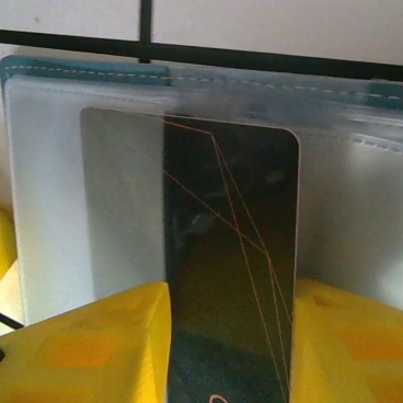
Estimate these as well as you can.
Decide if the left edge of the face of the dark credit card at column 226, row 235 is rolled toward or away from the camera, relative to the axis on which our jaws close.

away

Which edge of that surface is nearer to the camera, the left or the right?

right

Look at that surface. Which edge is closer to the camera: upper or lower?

upper

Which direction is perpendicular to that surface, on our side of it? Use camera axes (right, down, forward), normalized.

(-0.54, 0.25, -0.81)

